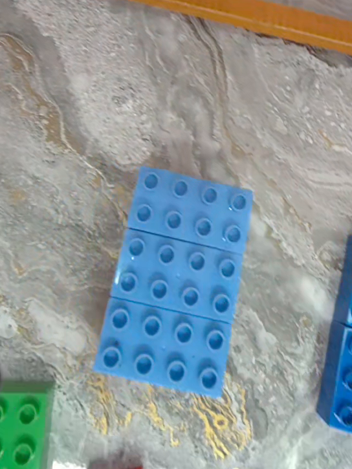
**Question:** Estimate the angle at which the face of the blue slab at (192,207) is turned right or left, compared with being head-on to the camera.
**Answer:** 4 degrees right

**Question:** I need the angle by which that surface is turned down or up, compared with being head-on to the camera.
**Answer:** 3 degrees up

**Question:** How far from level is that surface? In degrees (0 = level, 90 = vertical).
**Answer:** 1 degree

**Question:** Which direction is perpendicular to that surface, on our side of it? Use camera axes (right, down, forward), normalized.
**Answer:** [0.04, 0.00, -1.00]

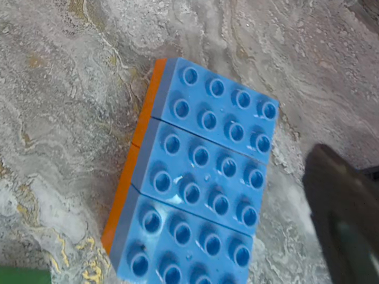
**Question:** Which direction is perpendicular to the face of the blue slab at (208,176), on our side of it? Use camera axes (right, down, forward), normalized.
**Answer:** [0.39, 0.11, -0.91]

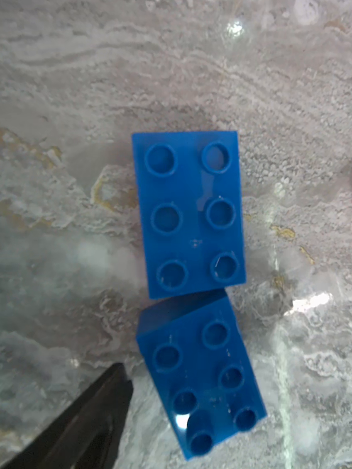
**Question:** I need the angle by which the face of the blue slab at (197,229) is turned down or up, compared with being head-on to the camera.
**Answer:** 9 degrees down

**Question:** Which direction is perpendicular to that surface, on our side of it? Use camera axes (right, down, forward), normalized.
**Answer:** [0.01, 0.18, -0.98]

